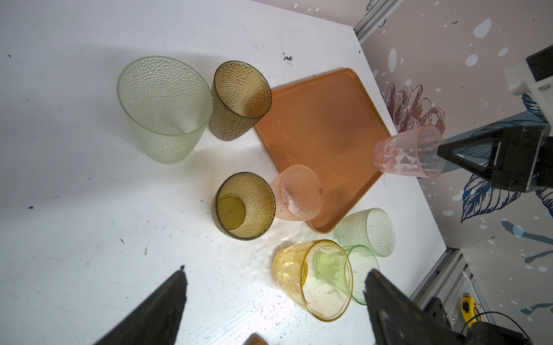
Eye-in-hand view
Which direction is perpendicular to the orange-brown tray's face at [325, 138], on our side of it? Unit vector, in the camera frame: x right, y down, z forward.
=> [0.47, -0.26, -0.84]
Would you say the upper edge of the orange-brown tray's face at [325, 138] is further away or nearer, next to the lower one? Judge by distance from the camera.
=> Further away
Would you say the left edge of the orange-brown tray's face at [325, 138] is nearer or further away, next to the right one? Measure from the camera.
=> Nearer
